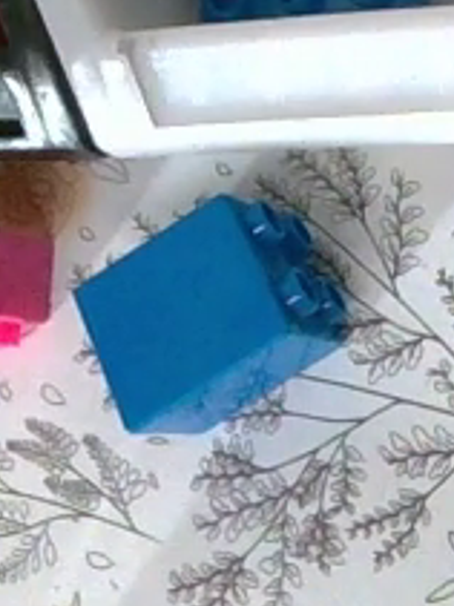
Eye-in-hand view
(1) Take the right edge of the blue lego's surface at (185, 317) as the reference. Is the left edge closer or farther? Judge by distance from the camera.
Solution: farther
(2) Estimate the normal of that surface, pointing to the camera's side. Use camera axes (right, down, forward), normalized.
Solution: [-0.42, -0.10, -0.90]
